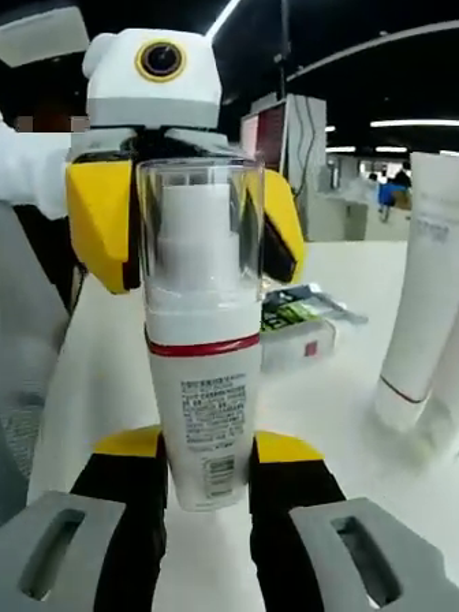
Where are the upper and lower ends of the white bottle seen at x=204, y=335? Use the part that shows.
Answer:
x=201, y=159 and x=209, y=510
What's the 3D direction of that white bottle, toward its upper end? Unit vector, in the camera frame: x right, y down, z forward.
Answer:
x=0.01, y=-0.95, z=-0.31
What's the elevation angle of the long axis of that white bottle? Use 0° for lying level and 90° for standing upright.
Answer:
82°
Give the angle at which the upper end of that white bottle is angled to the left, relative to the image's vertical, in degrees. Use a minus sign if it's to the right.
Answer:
1
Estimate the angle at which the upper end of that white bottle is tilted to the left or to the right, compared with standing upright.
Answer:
0°
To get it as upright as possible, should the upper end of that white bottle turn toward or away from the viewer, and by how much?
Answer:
Turn it toward the viewer by 8°
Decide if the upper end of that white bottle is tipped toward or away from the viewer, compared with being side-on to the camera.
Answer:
Toward the viewer
